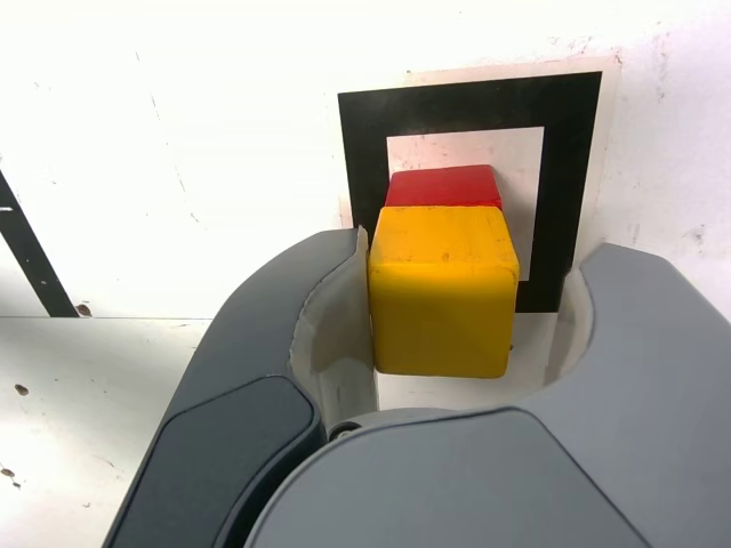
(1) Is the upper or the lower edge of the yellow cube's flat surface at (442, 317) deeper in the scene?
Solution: the lower edge
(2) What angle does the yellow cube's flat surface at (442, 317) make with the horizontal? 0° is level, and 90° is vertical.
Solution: 6 degrees
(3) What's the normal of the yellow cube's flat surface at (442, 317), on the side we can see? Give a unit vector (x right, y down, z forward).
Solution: x=-0.16, y=0.42, z=-0.89
